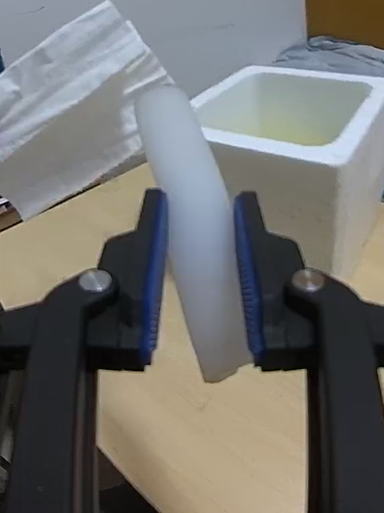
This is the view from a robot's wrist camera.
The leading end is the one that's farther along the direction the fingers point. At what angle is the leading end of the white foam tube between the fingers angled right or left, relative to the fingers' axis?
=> left by 13 degrees
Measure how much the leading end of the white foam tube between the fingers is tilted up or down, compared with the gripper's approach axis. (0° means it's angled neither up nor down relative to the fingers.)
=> up by 34 degrees
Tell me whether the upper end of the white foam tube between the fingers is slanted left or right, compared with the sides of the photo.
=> left
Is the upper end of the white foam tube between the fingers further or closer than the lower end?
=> further
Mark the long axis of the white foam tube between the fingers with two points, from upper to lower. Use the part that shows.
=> (167, 84) and (231, 378)
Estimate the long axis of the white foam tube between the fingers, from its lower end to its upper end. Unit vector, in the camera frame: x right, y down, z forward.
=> [-0.18, -0.93, 0.33]
